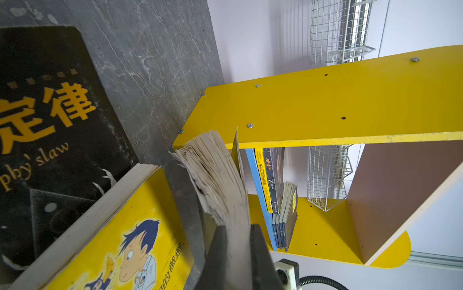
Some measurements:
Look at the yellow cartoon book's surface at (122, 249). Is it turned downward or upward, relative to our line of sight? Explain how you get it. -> Normal (right, down, forward): x=0.93, y=0.15, z=-0.33
Result: Down
